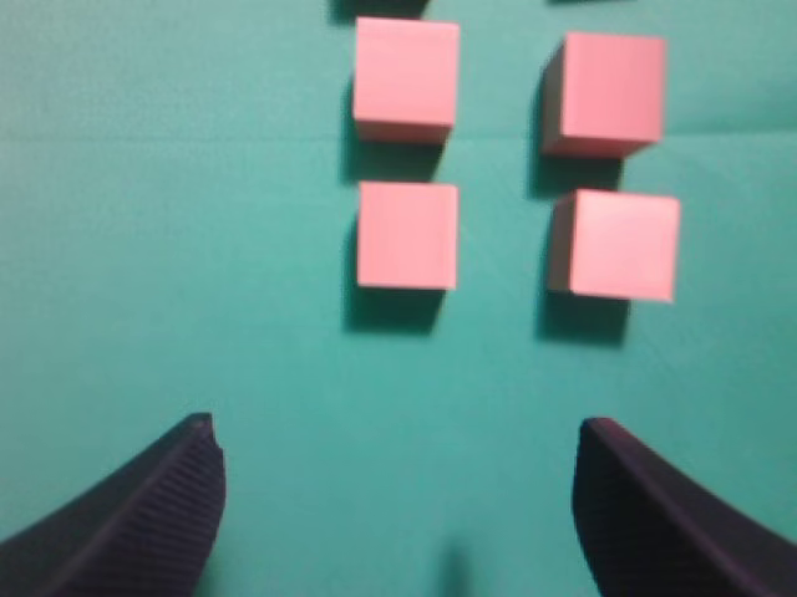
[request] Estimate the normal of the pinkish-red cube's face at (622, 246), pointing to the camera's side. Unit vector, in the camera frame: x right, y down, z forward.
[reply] (-0.01, 0.06, -1.00)
